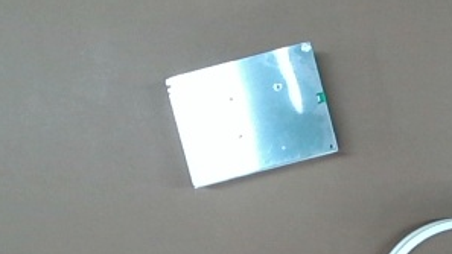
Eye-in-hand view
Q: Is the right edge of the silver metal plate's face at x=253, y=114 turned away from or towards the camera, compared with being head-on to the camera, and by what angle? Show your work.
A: Normal (right, down, forward): [-0.11, -0.03, -0.99]
Result: 4° towards the camera
